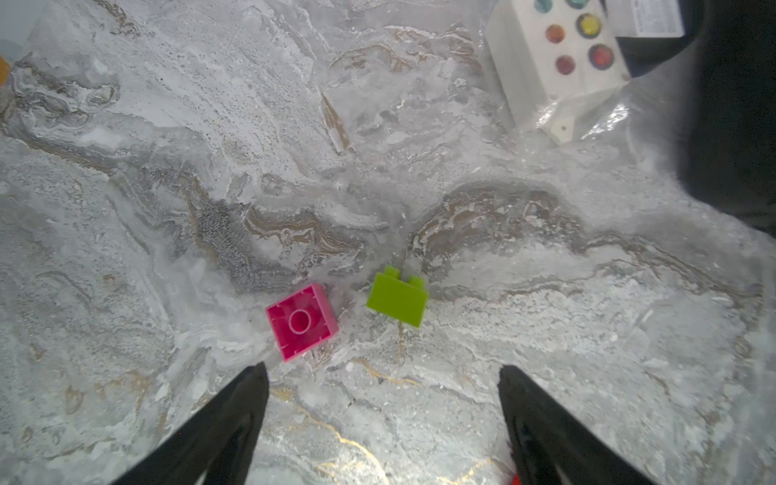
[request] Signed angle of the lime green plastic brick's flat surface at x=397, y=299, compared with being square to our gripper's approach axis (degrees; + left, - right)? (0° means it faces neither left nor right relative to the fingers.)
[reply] 4
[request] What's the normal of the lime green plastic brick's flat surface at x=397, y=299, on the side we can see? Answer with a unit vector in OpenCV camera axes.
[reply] [-0.03, -0.15, -0.99]
